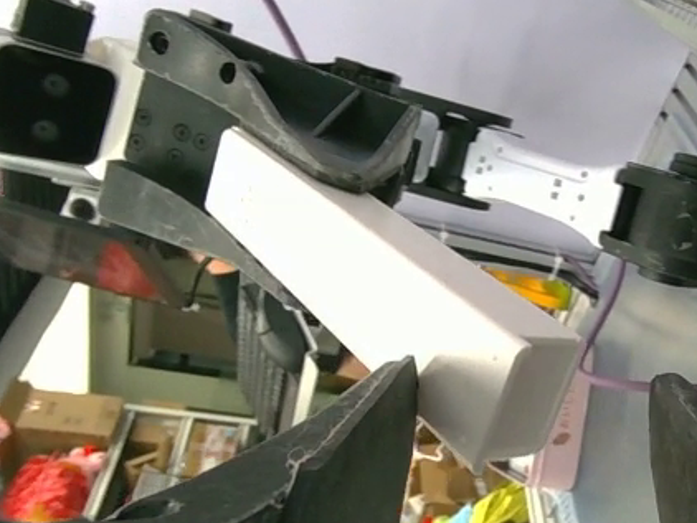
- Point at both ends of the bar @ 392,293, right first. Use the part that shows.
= 562,419 and 206,155
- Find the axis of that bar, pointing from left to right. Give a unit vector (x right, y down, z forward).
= [0.48, 0.37, -0.80]
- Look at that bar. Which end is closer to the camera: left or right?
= Right
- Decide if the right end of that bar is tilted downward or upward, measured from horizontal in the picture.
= Down
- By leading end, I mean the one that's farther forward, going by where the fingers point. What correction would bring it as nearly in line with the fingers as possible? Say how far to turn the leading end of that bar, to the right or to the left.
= Turn it right by 44 degrees
